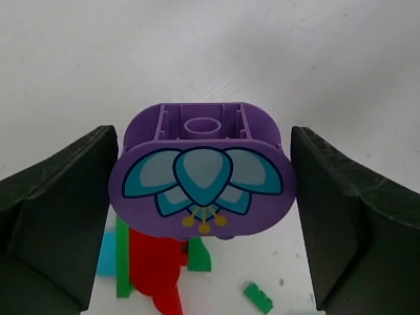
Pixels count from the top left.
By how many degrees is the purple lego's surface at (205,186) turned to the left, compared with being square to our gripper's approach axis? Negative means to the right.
-2

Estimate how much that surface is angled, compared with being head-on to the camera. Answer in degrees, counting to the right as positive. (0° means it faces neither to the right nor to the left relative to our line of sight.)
0

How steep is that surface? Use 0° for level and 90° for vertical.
32°.

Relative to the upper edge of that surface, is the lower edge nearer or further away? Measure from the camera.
Further away.

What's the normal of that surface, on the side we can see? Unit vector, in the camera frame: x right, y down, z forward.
(0.01, 0.47, -0.88)

